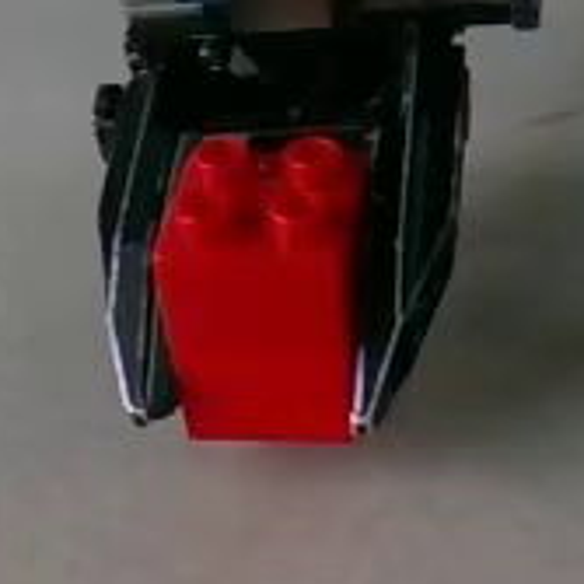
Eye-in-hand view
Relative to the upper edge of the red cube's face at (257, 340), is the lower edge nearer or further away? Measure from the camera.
further away

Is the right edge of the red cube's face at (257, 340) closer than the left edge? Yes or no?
yes

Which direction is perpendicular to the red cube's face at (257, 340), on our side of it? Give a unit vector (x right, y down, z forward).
x=-0.16, y=0.48, z=-0.86

